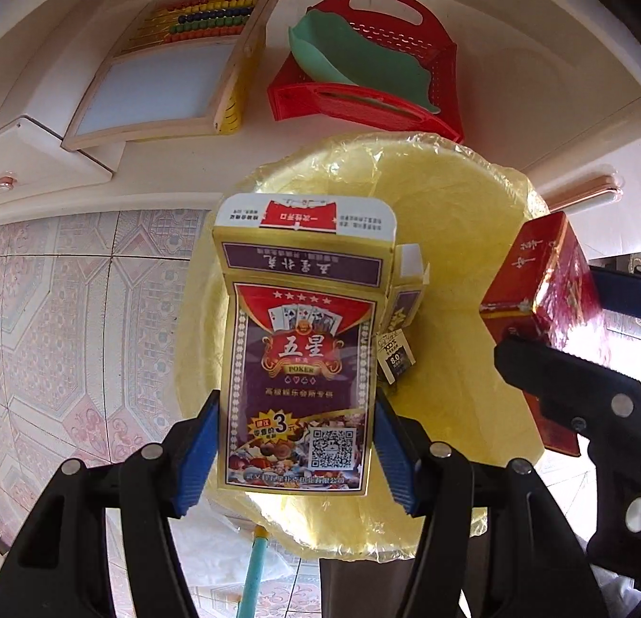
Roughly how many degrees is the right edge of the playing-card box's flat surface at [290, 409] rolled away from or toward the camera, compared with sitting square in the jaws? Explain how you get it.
Normal (right, down, forward): [0.08, -0.22, -0.97]
Line between the fingertips: [1.00, 0.01, 0.10]
Result: Toward the camera by 1 deg.
